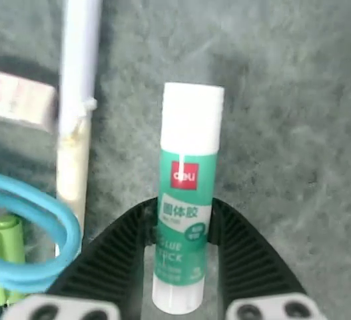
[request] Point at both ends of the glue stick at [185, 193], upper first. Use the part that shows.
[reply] [195, 84] and [175, 314]
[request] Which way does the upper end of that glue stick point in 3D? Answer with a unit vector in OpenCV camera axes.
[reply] [0.07, -0.96, -0.27]
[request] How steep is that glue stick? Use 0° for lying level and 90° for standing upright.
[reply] 3 deg
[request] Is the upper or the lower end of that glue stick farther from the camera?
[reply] The lower end
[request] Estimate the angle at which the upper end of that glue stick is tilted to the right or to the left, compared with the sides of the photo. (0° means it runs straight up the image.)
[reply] To the right by 5 deg
